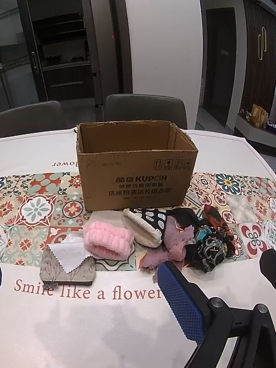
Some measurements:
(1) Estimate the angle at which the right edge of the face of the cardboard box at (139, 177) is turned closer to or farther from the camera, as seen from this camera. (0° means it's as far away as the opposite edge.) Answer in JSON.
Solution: {"direction": "farther", "degrees": 15}
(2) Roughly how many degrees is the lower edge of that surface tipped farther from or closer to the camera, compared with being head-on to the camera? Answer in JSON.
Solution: {"direction": "farther", "degrees": 40}
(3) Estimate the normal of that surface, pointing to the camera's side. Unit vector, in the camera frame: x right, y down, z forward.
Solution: [0.19, 0.65, -0.73]
